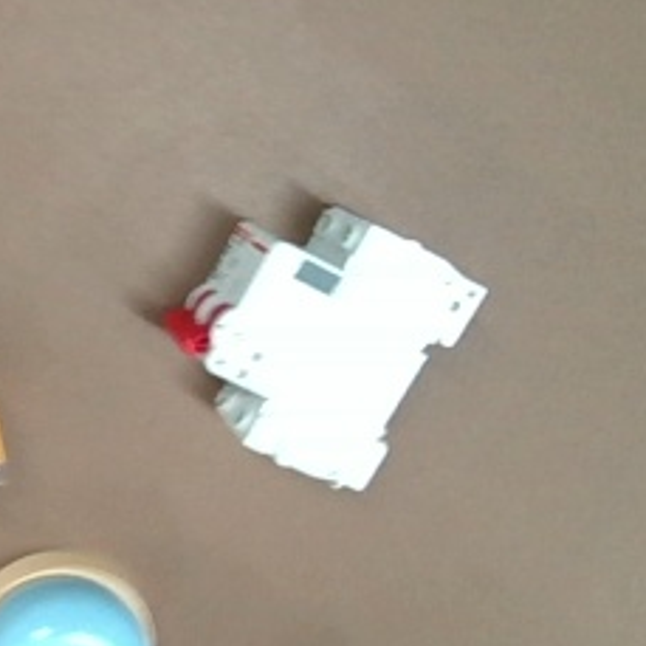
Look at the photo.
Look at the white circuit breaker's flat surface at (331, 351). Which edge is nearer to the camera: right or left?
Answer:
the left edge
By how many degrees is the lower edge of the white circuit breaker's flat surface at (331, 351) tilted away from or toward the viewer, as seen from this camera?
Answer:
away from the viewer by 18°
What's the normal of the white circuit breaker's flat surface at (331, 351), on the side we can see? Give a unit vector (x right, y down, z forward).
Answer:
[0.33, 0.27, -0.90]
